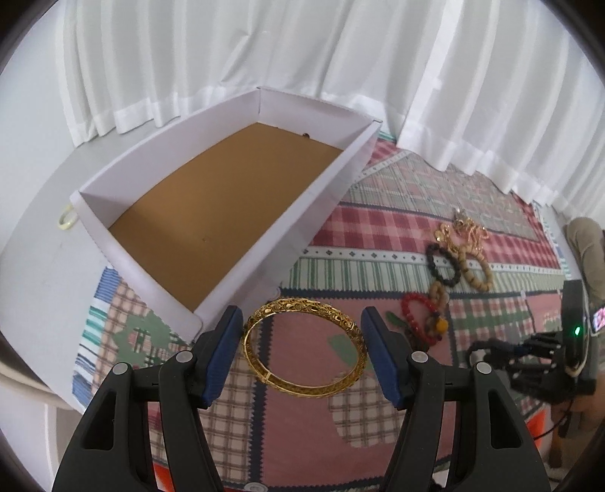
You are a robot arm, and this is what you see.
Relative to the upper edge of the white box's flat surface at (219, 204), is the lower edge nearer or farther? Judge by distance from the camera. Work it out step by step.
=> Normal (right, down, forward): [0.11, -0.58, -0.80]
Result: Nearer.
